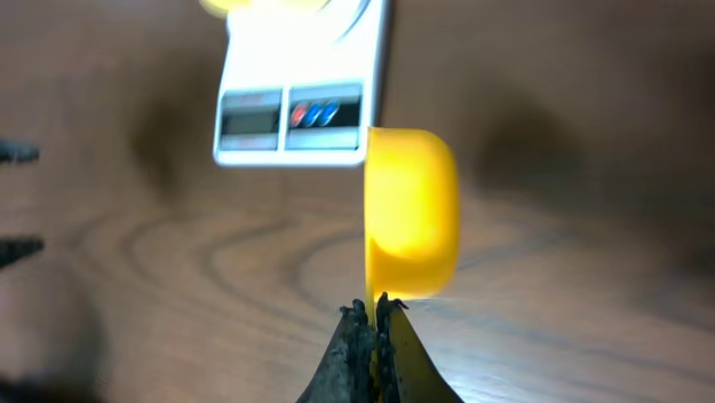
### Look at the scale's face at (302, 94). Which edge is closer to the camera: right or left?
the right edge

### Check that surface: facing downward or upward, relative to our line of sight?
upward

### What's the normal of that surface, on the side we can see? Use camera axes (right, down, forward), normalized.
[-0.42, -0.08, -0.90]

